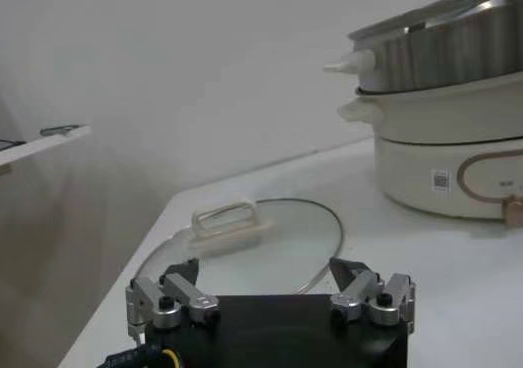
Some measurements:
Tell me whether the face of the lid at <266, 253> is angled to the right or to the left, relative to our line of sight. To the left.
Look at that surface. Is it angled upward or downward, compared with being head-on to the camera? Upward.
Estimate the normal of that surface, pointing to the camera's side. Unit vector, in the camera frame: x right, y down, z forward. x=-0.28, y=-0.90, z=-0.33
